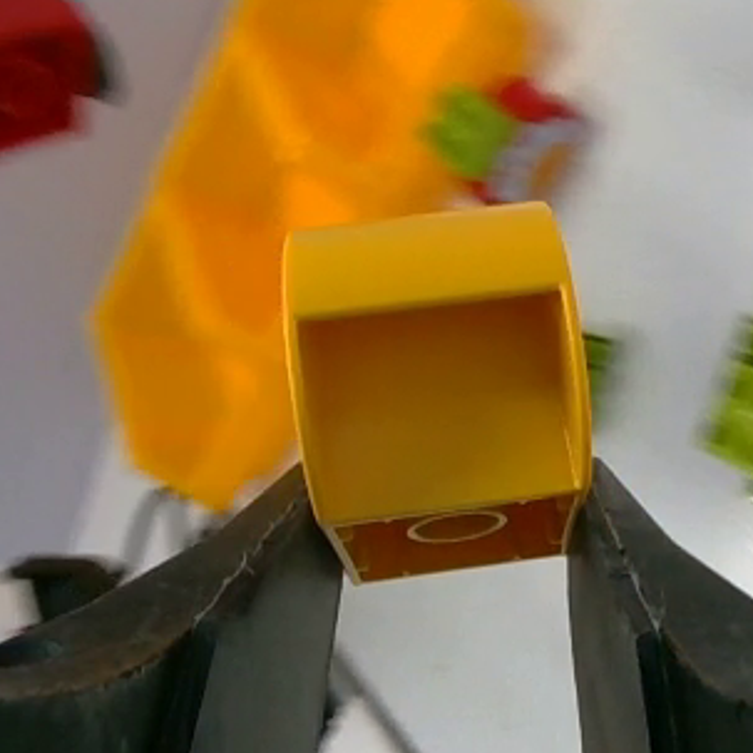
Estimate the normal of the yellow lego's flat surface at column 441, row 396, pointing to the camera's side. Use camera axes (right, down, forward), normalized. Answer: x=-0.06, y=0.07, z=-1.00
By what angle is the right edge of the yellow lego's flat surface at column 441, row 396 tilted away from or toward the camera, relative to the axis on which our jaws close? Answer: 4 degrees away from the camera
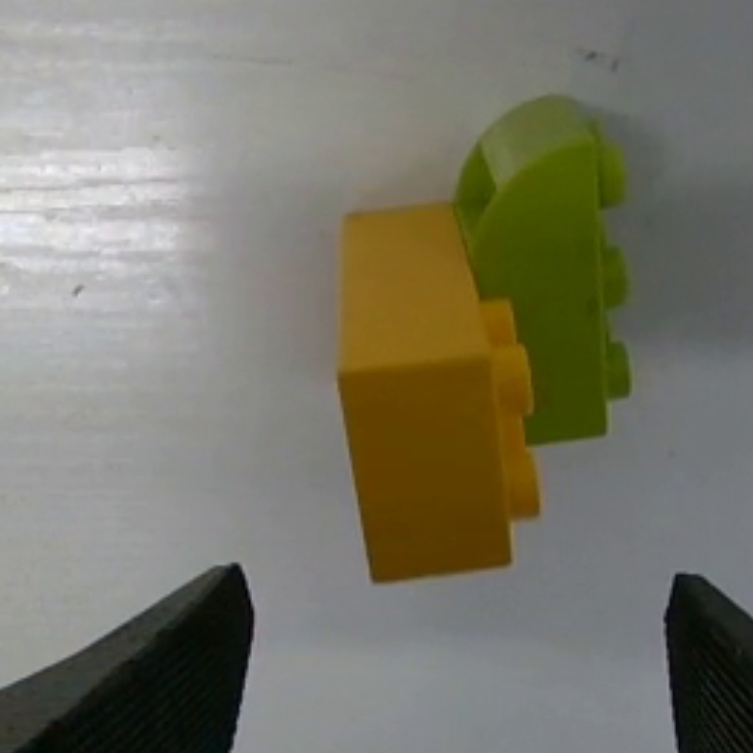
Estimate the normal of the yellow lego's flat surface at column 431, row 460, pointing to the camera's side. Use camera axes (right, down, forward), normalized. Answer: x=0.01, y=0.39, z=-0.92
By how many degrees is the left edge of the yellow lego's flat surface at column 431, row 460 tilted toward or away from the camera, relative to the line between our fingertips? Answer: 7 degrees toward the camera
